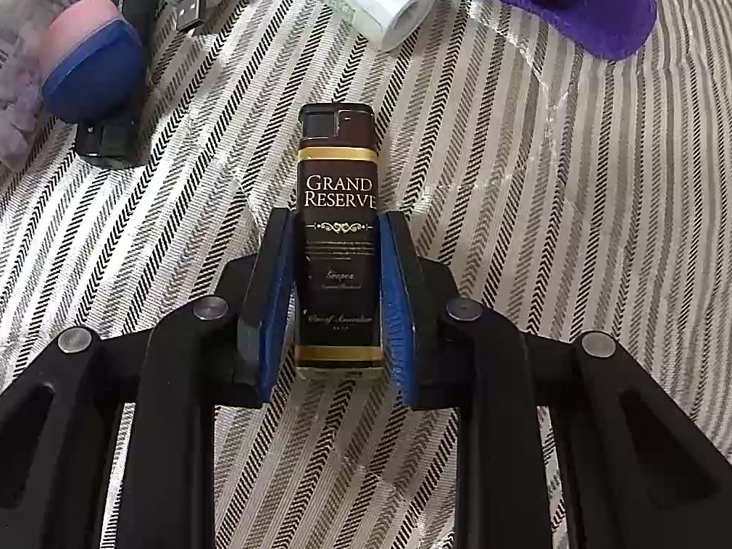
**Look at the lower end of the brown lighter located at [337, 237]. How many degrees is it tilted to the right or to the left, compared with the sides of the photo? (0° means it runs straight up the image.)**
To the left by 1 deg.

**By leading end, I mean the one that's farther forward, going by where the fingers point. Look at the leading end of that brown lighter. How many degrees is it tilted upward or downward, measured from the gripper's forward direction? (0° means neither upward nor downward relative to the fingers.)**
Upward by 50 deg.

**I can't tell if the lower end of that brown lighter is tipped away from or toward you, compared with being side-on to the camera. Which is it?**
Toward me.

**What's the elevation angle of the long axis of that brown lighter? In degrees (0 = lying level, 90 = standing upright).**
1 deg.

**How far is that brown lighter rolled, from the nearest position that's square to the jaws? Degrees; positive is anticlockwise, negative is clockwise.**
-1

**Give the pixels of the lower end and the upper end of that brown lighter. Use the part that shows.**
[335, 371] and [339, 103]

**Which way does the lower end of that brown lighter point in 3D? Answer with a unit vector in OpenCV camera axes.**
(0.00, 1.00, -0.07)

